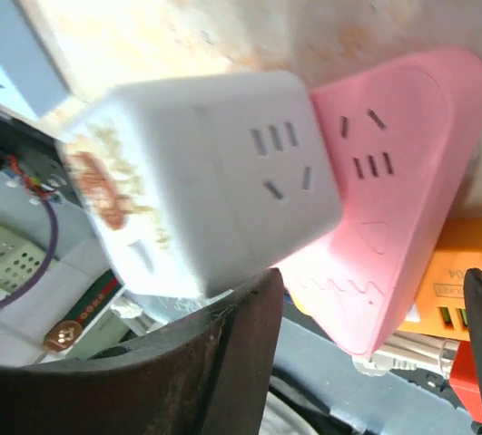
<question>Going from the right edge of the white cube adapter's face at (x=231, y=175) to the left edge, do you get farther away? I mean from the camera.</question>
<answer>No</answer>
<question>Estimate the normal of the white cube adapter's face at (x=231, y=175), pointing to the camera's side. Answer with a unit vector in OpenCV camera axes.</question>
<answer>x=0.54, y=-0.01, z=-0.84</answer>
